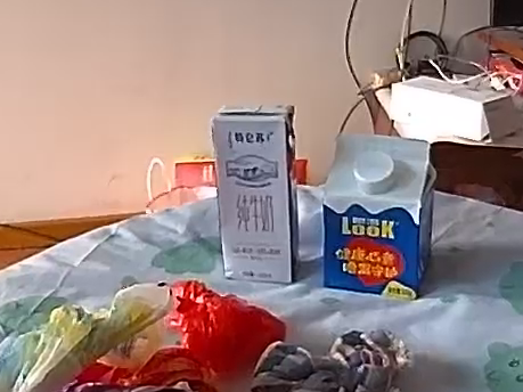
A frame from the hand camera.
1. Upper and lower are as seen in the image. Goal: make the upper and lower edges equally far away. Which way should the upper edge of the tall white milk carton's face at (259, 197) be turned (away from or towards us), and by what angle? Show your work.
Normal (right, down, forward): [-0.21, 0.37, -0.91]
Result: Turn it away from us by 22°
